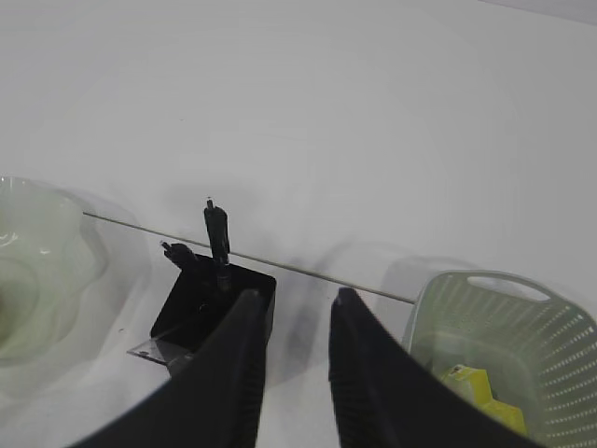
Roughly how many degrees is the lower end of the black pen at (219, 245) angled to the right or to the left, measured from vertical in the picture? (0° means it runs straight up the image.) Right by 8 deg
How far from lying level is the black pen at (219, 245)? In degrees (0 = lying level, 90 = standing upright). 74 deg
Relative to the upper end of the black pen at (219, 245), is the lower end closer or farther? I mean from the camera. Farther
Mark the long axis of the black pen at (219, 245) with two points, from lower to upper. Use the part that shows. (225, 292) and (213, 198)
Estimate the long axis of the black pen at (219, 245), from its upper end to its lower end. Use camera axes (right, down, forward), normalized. (-0.01, 0.75, 0.66)
